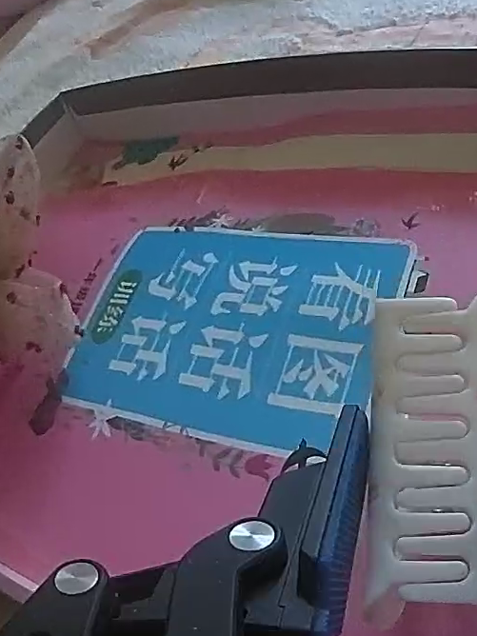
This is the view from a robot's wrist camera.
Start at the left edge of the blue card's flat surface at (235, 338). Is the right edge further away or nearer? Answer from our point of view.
Nearer
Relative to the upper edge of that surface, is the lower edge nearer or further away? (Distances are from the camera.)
Nearer
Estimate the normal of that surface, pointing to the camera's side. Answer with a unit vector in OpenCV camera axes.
(-0.35, -0.58, -0.73)
